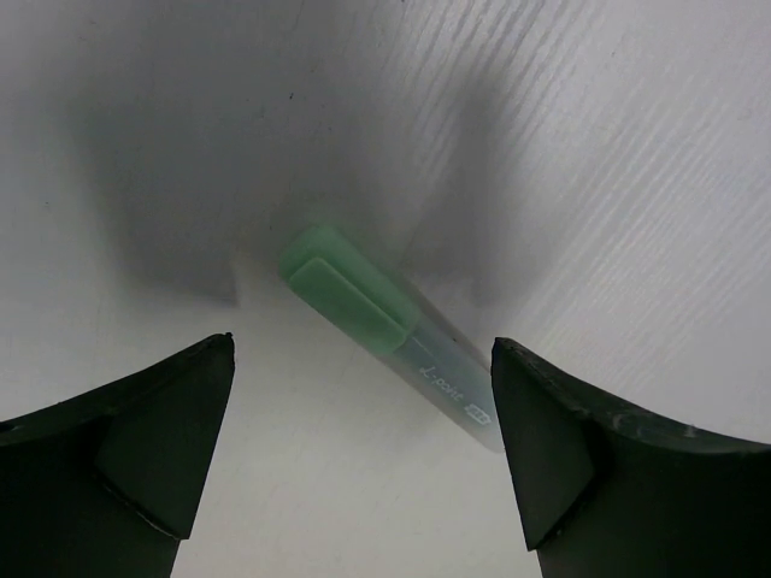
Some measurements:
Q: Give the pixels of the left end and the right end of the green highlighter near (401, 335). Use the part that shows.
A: (293, 240) and (515, 435)
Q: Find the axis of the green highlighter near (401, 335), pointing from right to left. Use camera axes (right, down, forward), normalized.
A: [-0.65, -0.61, -0.45]
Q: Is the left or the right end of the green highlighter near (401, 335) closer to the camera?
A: left
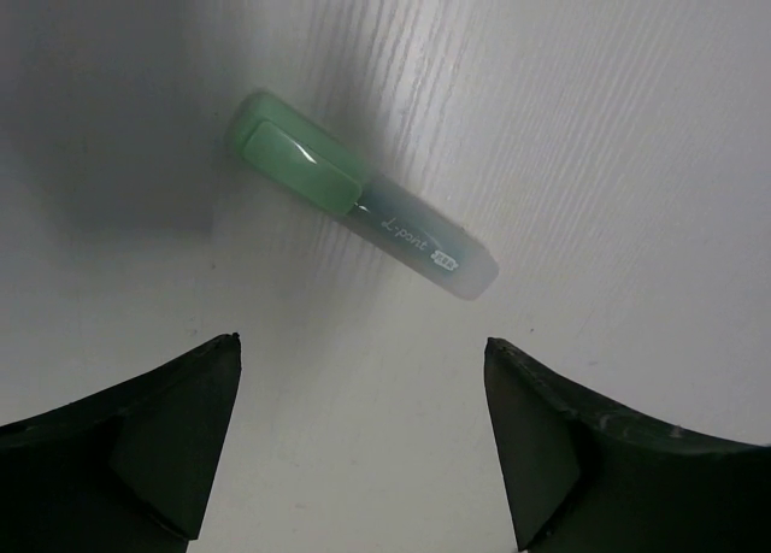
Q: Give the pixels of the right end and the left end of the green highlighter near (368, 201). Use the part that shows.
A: (489, 286) and (239, 111)
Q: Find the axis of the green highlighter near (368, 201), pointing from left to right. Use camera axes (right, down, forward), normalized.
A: [0.74, 0.45, 0.51]
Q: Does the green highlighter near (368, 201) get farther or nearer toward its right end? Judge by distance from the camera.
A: farther
